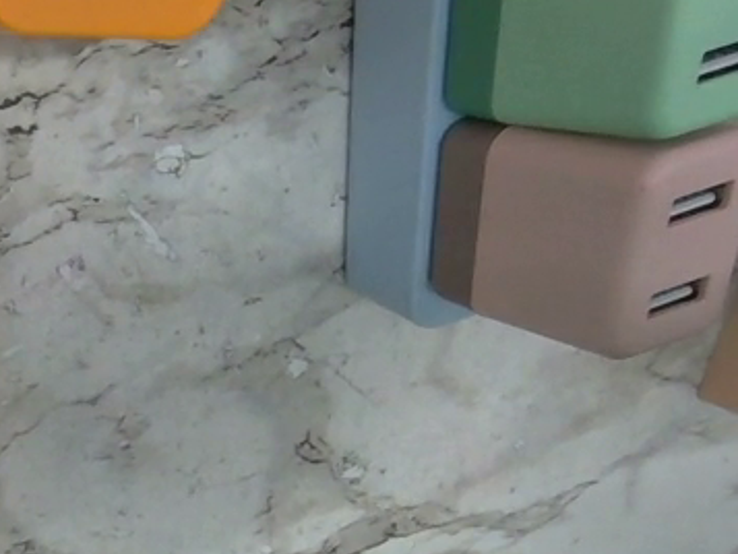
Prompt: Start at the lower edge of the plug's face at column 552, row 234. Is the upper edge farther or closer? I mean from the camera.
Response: closer

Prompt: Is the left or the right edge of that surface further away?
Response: left

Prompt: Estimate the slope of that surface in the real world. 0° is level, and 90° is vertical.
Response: 87°

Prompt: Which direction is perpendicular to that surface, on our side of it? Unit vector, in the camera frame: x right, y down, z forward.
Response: (-0.74, 0.25, -0.62)

